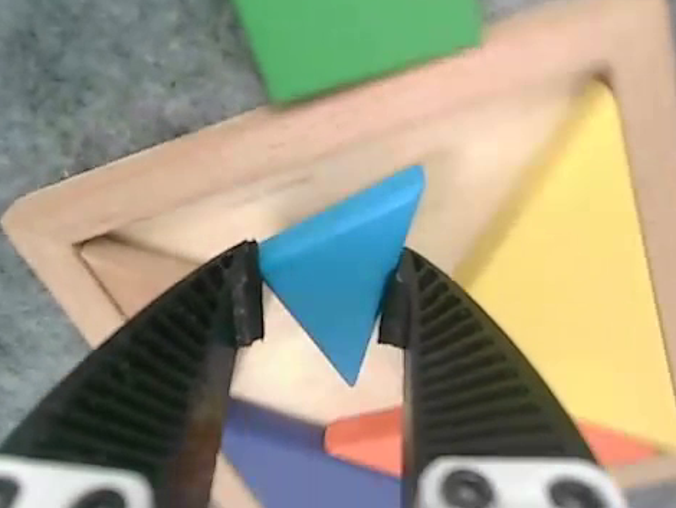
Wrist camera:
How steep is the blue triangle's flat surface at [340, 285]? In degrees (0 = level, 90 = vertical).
4°
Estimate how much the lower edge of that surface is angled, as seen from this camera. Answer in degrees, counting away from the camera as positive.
41
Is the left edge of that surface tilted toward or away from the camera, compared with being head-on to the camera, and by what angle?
toward by 5°
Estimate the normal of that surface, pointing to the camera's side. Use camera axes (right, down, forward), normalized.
[0.06, 0.61, -0.79]
